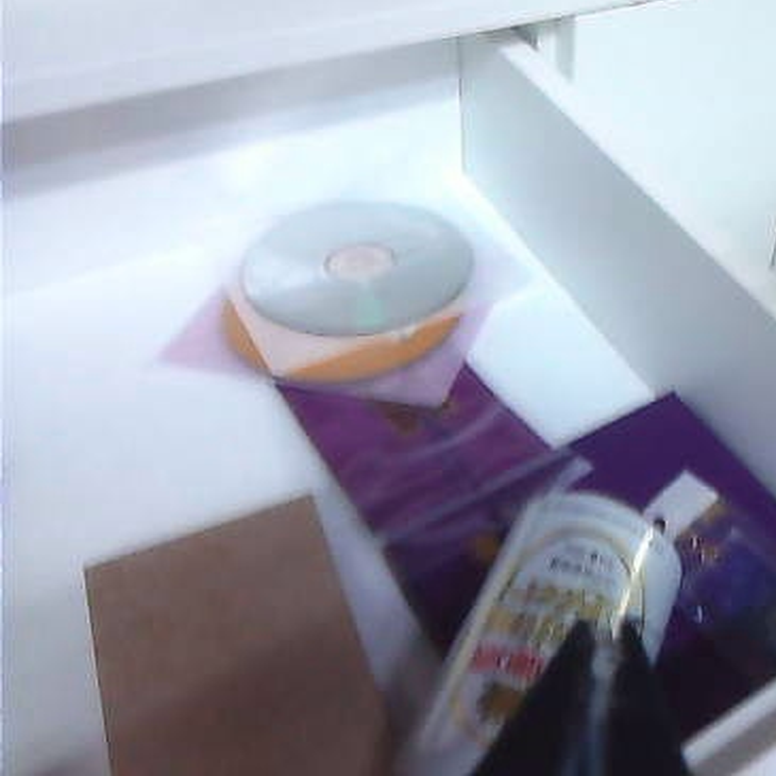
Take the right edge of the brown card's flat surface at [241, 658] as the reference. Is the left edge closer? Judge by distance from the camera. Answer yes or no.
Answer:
no
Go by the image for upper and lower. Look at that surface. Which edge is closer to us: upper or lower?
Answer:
lower
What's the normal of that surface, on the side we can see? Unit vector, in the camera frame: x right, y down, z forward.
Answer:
[-0.09, -0.67, -0.73]
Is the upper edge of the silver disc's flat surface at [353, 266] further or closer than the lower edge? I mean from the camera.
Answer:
further
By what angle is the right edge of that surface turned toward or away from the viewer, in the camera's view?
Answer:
8° toward
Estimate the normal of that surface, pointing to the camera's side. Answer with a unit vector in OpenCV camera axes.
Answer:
[-0.08, -0.68, -0.73]
